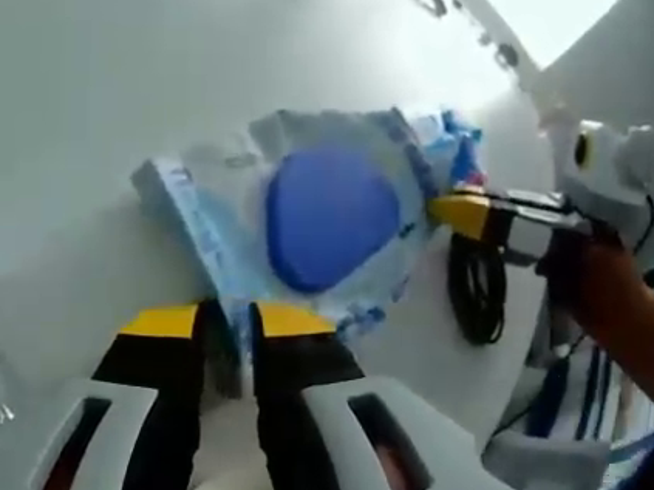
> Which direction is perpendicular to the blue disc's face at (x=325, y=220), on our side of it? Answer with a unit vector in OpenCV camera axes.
[0.65, -0.22, -0.73]
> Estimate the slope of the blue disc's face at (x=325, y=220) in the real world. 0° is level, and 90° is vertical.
3 deg
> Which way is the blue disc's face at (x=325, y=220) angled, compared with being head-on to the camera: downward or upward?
up
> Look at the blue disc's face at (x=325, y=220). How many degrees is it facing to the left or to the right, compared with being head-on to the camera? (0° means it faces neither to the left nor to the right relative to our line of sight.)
right by 42 deg
